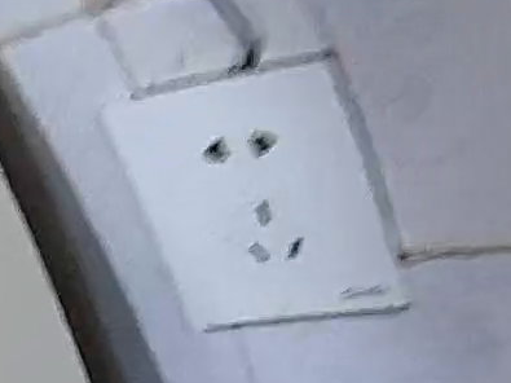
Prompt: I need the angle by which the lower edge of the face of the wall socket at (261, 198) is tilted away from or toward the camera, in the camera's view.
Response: 14° away

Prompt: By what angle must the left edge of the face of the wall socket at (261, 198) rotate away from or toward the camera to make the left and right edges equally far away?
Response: Turn it 7° toward the camera

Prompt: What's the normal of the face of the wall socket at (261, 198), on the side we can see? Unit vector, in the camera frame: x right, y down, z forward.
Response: x=-0.11, y=0.24, z=-0.96

